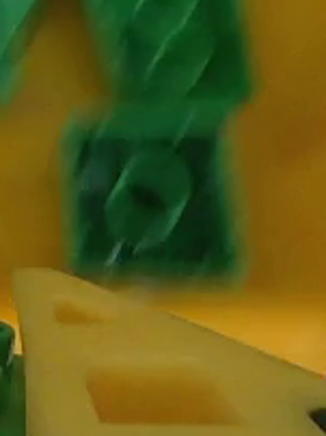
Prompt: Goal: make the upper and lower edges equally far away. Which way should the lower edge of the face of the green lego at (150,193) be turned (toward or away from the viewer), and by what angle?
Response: Turn it 5° away from the viewer.

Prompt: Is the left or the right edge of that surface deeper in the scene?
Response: The right edge.

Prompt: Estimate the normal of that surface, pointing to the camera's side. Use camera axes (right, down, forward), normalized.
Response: (0.17, -0.05, -0.98)

